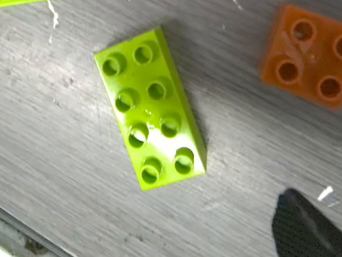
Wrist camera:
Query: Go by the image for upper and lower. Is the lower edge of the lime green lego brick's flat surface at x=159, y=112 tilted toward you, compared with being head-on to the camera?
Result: No
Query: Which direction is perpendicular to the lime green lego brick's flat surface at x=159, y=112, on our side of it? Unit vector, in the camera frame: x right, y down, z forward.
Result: [-0.09, 0.39, -0.92]
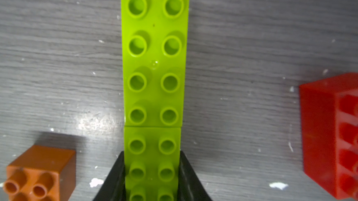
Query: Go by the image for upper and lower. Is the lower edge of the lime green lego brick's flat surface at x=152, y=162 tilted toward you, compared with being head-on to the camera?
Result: No
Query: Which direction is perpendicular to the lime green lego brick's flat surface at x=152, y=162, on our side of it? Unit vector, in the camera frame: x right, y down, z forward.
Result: [0.19, 0.28, -0.94]
